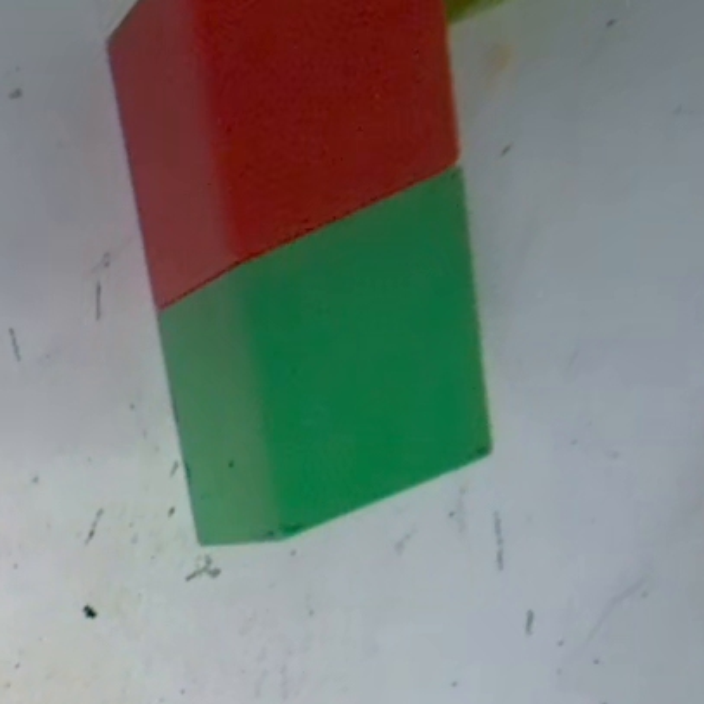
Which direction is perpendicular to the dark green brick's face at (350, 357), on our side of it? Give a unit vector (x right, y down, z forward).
(0.41, -0.08, -0.91)
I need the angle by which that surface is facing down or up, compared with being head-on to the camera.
up by 5°
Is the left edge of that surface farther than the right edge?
no
